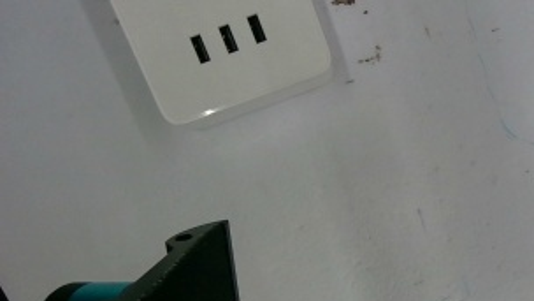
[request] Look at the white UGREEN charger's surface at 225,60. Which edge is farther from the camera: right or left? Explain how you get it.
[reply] Normal (right, down, forward): (-0.16, -0.01, -0.99)
Result: left
